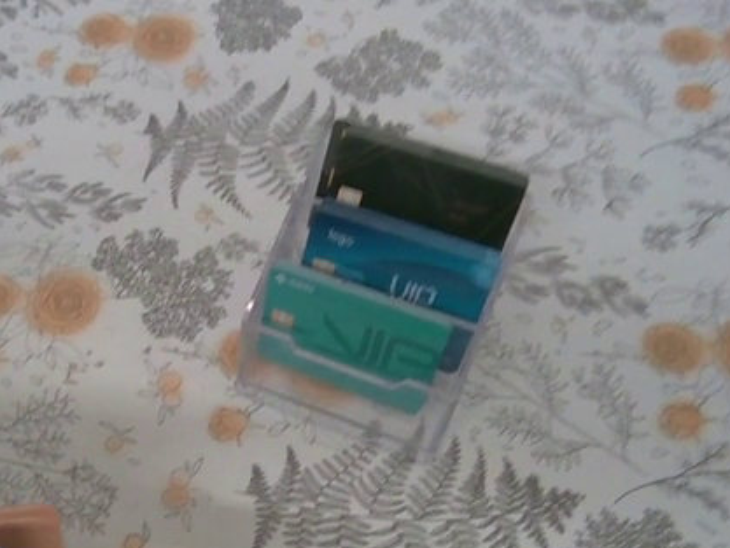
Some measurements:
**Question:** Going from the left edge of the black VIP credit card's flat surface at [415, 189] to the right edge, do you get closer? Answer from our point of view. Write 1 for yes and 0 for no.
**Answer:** 1

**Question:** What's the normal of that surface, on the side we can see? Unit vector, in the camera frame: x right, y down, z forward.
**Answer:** x=-0.22, y=0.22, z=-0.95

